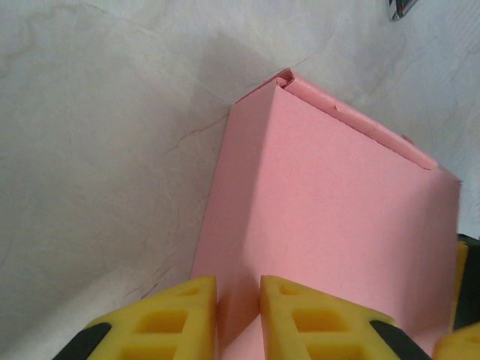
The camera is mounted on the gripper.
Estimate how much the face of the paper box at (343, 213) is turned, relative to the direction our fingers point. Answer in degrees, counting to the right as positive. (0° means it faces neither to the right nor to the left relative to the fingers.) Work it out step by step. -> Normal (right, down, forward): [0.52, -0.04, -0.85]
Fingers: [-0.02, -0.44, 0.90]
Result: 34
